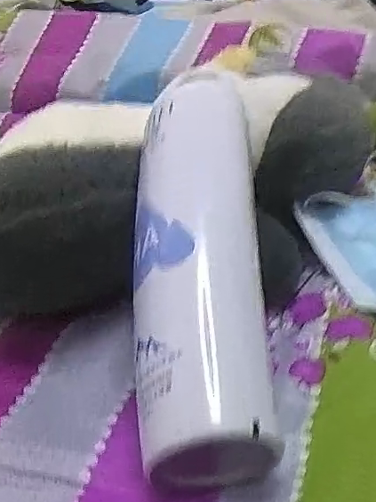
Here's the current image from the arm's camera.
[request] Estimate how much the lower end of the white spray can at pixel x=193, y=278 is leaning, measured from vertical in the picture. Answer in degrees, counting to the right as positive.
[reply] 2
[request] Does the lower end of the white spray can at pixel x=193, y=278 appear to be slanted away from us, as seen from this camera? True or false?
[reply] false
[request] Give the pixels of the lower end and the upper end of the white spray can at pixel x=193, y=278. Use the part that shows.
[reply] x=213, y=487 and x=200, y=70
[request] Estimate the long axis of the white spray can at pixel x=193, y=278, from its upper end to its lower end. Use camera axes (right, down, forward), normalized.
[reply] x=0.05, y=0.77, z=-0.63
